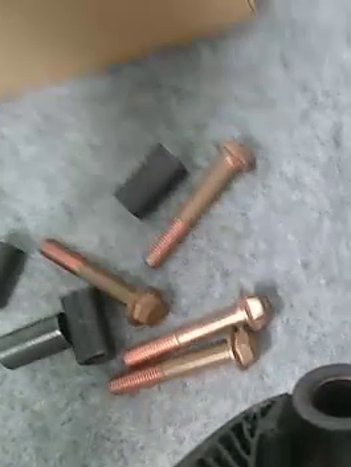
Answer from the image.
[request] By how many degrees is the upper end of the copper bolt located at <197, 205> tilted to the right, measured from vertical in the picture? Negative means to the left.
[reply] 37
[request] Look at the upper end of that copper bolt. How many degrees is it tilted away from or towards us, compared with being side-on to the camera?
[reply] 3 degrees towards us.
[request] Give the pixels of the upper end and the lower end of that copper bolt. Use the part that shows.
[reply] <243, 144> and <150, 266>
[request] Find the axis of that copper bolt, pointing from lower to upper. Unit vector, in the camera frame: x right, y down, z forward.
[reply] (0.59, -0.80, -0.12)
